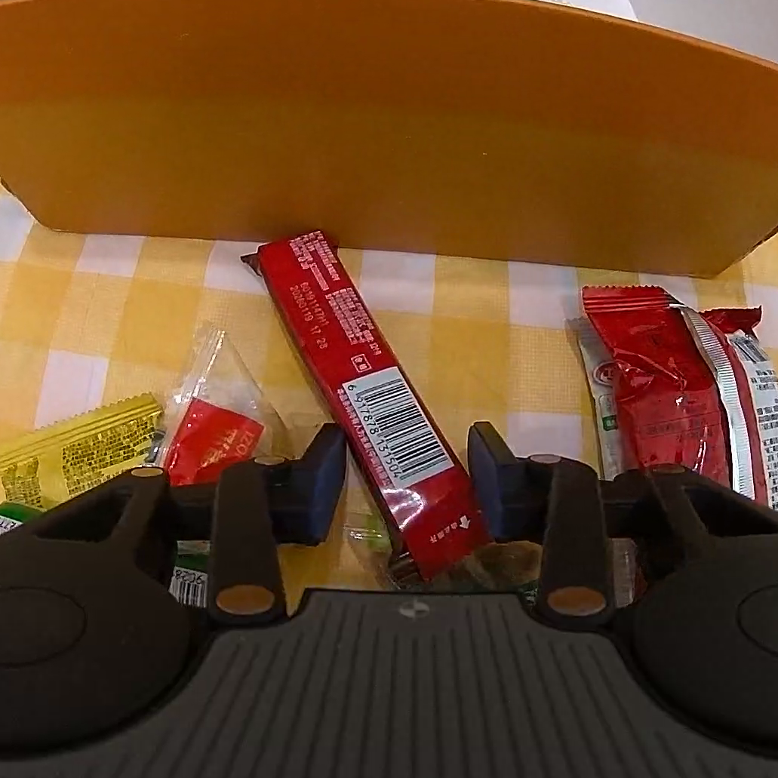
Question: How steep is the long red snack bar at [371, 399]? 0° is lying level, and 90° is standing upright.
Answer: 7 deg

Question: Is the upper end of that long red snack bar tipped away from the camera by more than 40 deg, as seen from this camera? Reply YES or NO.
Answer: NO

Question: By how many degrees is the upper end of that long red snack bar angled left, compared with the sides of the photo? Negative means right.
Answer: 29

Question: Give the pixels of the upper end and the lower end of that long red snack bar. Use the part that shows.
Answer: [283, 235] and [465, 559]

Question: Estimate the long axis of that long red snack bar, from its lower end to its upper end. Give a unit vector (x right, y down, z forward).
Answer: (-0.48, -0.83, 0.30)

